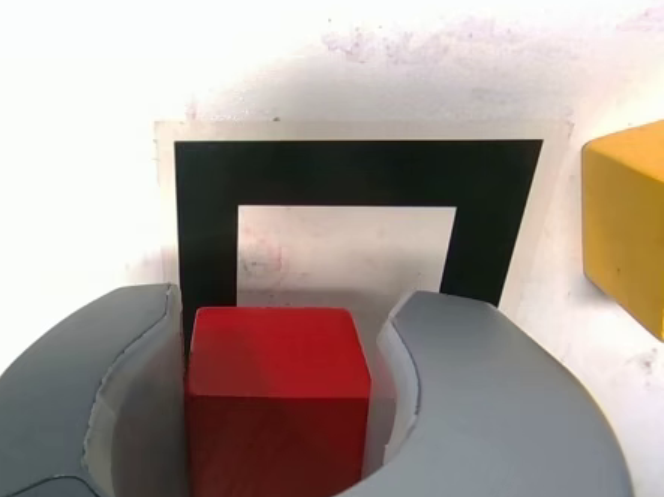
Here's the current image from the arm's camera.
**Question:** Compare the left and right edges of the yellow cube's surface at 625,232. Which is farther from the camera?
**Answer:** Left

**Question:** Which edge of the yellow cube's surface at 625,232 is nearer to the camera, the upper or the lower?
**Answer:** Upper

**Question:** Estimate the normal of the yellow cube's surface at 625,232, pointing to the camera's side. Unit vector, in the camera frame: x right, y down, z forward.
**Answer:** [-0.98, 0.21, -0.03]

